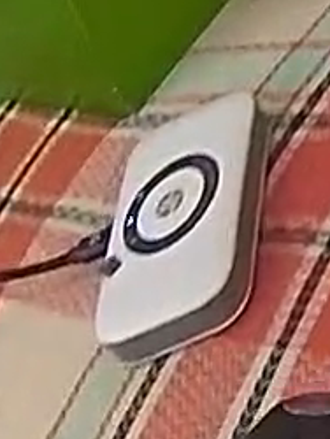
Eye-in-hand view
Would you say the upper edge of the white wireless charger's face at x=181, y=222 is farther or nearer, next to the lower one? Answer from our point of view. farther
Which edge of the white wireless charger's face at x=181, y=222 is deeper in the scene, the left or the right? left
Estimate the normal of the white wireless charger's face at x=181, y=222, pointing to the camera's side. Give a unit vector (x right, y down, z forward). (-0.56, -0.64, -0.52)
